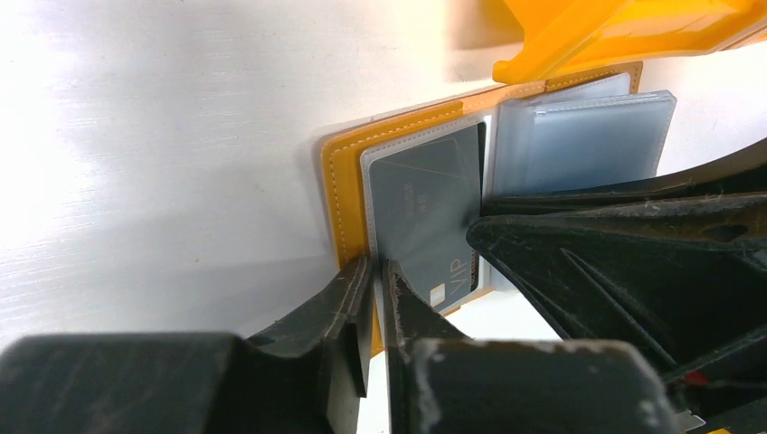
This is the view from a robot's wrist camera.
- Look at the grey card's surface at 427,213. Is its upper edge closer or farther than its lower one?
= Closer
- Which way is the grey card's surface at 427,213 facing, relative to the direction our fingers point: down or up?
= Up
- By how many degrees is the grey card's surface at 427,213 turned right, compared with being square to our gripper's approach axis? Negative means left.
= 35
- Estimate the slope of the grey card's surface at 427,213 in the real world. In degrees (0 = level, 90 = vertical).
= 2°
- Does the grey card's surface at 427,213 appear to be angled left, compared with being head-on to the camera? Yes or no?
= No
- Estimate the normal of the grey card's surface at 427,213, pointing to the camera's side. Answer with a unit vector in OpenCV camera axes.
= (0.51, 0.36, -0.78)
